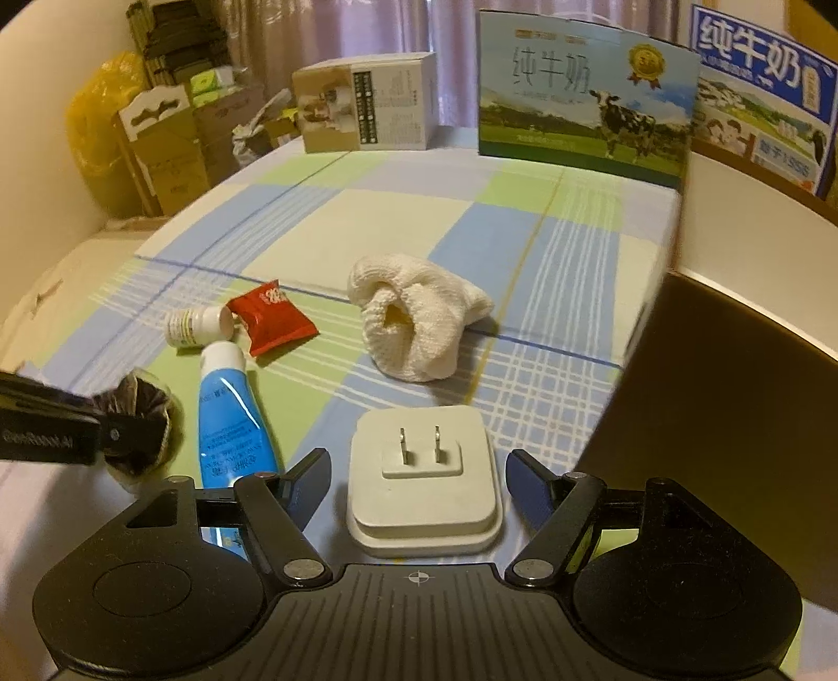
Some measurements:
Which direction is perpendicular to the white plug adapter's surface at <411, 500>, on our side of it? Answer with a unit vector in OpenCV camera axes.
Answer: (-0.05, -0.71, -0.71)
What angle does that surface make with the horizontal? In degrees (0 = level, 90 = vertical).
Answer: 1 degree.
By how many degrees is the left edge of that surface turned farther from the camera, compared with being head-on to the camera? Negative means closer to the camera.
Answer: 4
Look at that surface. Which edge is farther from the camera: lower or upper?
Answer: Upper.
